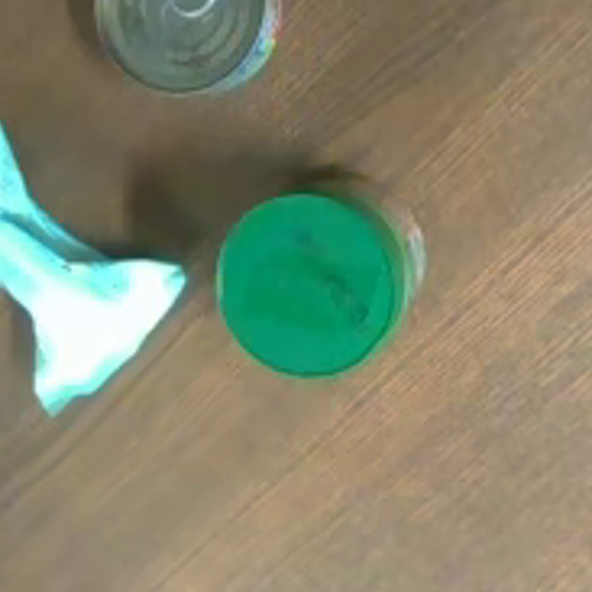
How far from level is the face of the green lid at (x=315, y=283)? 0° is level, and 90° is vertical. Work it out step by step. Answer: Normal (right, down, forward): [-0.23, 0.21, -0.95]
Up: [-0.23, 0.18, -0.96]
Result: 2°
